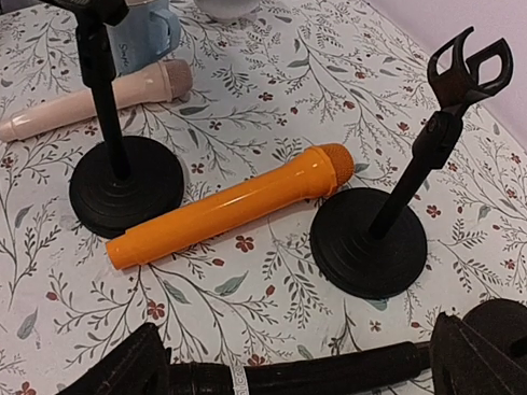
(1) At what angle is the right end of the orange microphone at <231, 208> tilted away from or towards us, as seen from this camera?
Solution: 11 deg away.
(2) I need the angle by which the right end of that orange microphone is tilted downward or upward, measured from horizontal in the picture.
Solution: 23 deg up.
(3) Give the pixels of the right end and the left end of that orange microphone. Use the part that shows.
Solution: <351, 157> and <109, 257>
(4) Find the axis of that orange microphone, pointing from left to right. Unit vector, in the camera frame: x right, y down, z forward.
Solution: x=0.89, y=-0.38, z=0.26
